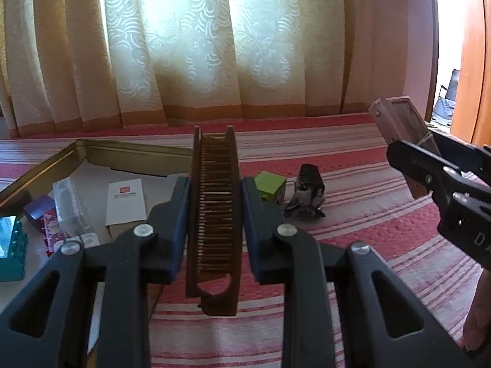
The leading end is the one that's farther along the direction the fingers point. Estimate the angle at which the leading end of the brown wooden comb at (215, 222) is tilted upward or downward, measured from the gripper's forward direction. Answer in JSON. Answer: {"direction": "up", "degrees": 34}
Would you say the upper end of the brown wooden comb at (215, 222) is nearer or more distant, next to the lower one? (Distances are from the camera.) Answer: more distant
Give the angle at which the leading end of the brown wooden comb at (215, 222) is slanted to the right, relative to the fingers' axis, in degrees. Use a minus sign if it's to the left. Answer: 0
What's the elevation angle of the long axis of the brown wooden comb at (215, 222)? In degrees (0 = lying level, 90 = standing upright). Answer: 29 degrees
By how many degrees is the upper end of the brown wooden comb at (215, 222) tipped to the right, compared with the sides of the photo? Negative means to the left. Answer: 0
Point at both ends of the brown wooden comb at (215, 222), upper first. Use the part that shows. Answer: (215, 126) and (215, 316)
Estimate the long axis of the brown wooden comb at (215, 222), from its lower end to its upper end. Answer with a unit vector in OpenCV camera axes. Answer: x=-0.07, y=-0.90, z=0.44
